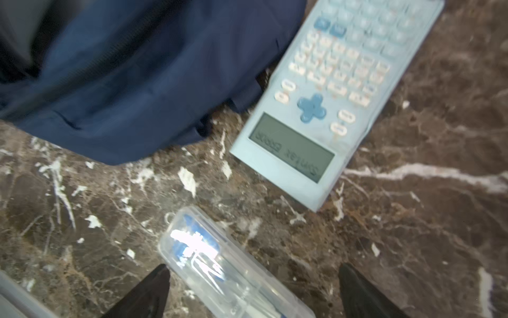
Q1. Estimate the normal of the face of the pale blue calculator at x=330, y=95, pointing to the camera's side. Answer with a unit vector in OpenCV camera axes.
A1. (-0.20, -0.13, -0.97)

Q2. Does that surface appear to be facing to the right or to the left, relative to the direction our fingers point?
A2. left

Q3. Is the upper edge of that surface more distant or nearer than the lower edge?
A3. more distant

